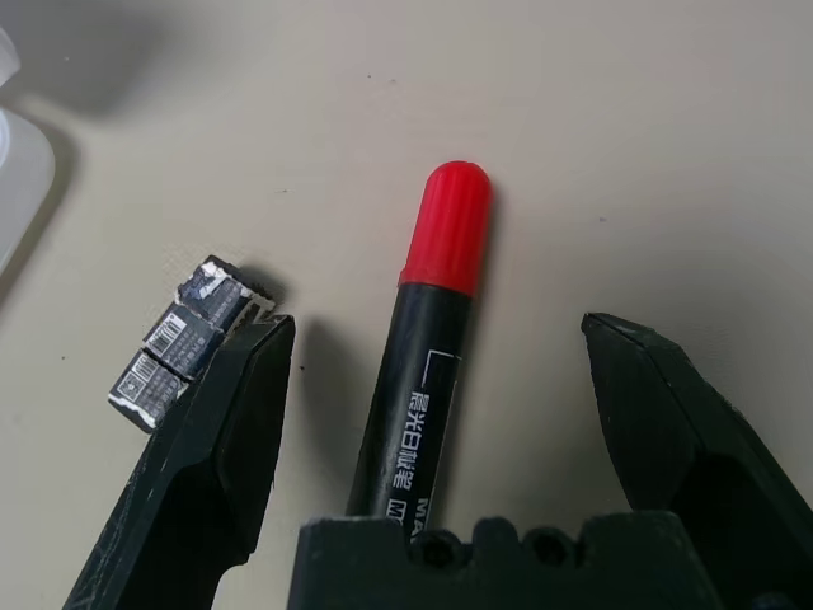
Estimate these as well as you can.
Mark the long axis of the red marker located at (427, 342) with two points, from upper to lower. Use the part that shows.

(464, 162) and (387, 530)

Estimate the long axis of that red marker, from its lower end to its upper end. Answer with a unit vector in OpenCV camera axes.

(0.21, -0.96, 0.17)

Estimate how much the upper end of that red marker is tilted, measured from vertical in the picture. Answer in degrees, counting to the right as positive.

12

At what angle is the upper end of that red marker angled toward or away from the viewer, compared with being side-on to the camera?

7 degrees away

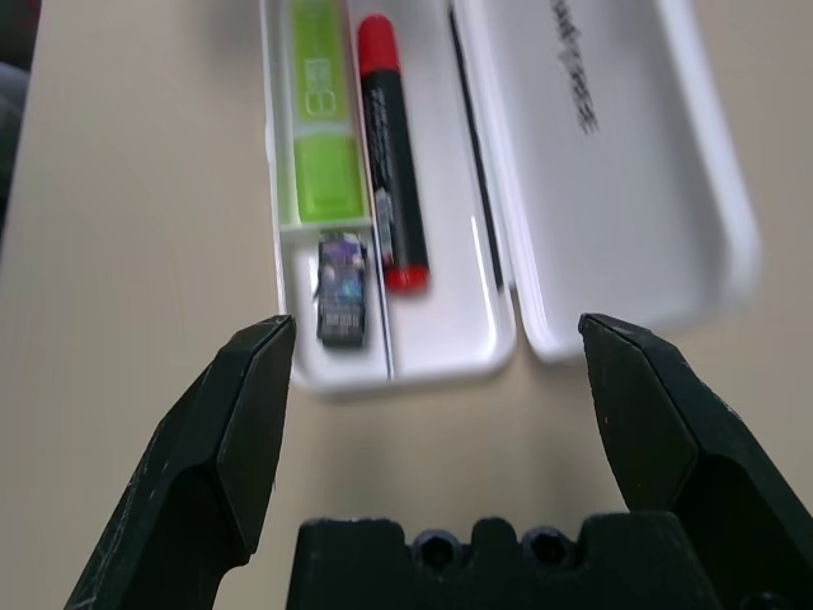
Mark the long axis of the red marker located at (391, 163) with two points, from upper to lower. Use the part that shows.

(371, 15) and (408, 292)

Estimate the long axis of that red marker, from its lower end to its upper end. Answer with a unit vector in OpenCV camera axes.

(-0.13, -0.96, 0.24)

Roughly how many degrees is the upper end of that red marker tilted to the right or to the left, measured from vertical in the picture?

8 degrees left

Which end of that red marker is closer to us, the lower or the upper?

lower

